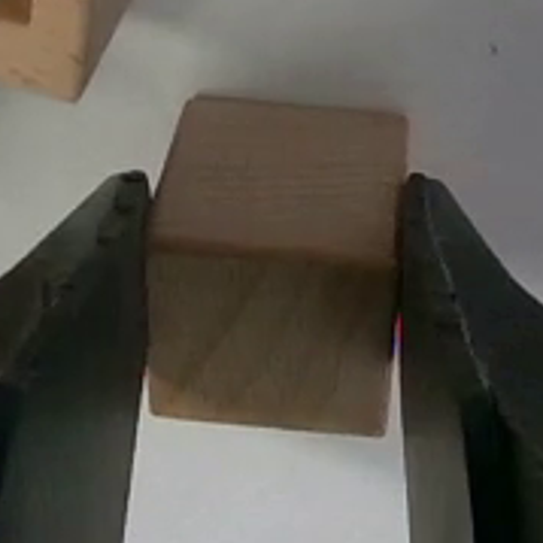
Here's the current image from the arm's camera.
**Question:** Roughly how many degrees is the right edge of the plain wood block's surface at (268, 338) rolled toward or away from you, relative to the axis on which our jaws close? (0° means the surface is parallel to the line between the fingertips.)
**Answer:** Toward by 2 deg

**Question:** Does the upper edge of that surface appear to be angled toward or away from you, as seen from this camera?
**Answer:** Toward

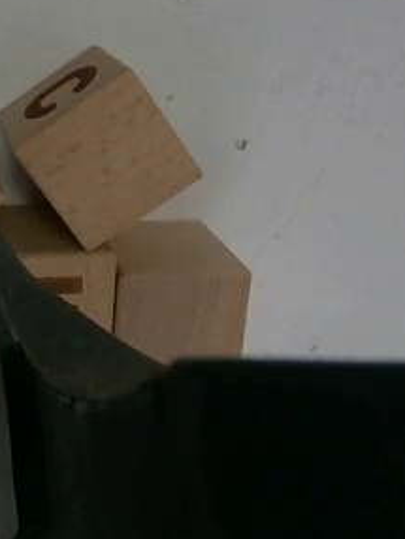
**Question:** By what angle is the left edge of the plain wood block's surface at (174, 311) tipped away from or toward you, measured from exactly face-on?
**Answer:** Toward by 23 deg

